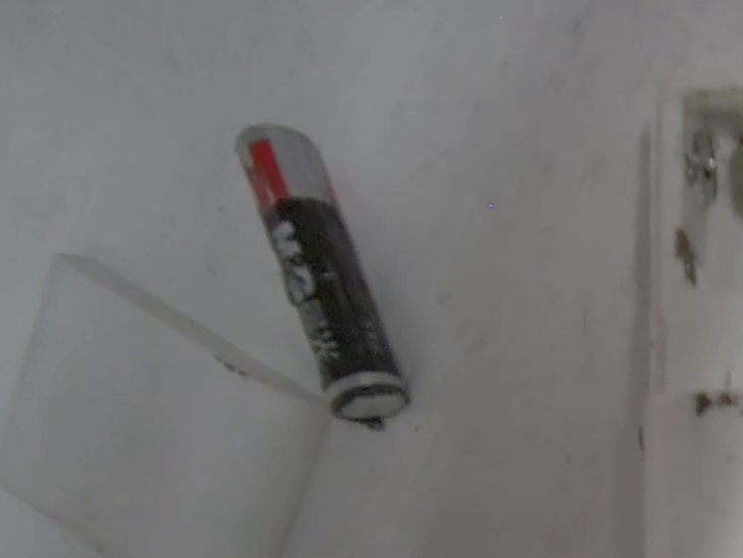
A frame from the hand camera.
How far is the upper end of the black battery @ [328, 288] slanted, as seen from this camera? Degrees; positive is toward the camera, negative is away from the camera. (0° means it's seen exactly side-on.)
-31

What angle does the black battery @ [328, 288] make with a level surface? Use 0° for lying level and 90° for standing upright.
0°

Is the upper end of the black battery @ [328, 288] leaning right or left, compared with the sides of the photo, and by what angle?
19° left

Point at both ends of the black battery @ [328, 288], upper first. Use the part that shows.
[271, 125] and [377, 427]

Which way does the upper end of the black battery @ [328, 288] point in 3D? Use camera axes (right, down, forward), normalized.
[-0.20, -0.84, 0.51]

